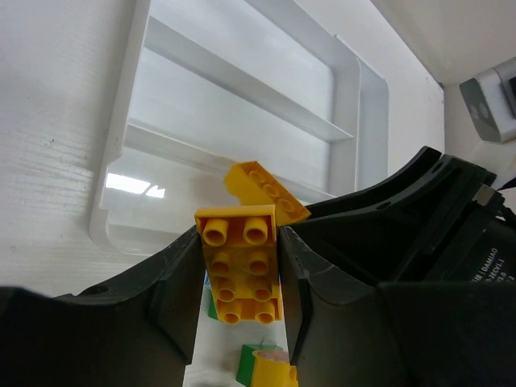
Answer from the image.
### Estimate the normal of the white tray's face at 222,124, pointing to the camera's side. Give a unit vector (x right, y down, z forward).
x=0.67, y=-0.07, z=-0.74

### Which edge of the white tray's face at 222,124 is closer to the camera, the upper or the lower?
lower

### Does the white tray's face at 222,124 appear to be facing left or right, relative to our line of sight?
right

